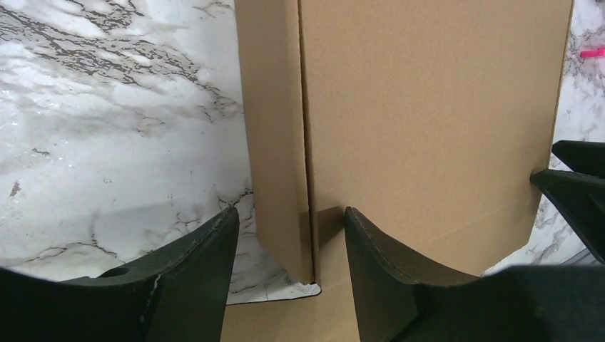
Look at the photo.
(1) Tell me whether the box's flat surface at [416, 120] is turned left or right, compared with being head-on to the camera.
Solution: right
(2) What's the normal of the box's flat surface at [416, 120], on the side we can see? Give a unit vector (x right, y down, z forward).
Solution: (0.52, 0.19, -0.83)
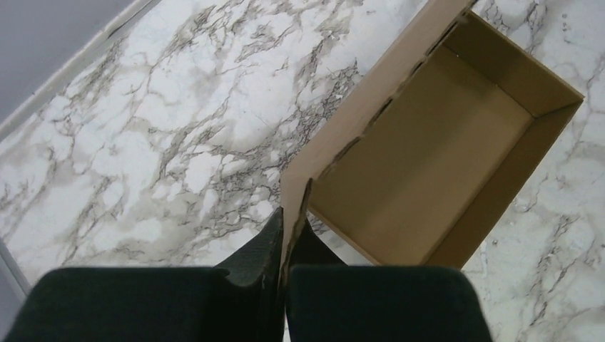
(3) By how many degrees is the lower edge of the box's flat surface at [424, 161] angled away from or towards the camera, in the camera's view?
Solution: 10° towards the camera
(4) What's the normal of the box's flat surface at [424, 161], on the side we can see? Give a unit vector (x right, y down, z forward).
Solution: (-0.03, -0.13, -0.99)
